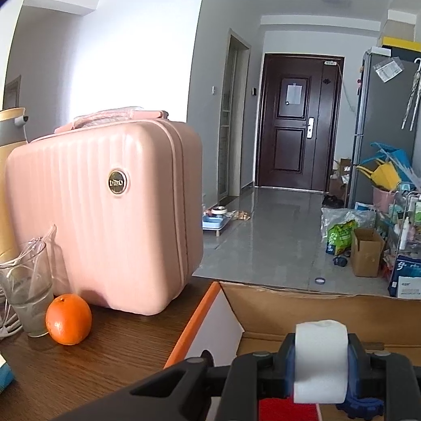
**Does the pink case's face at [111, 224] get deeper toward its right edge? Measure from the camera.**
no

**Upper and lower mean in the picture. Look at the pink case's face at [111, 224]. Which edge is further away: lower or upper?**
lower

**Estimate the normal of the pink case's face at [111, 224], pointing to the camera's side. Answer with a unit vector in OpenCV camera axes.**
x=-0.32, y=0.28, z=-0.90

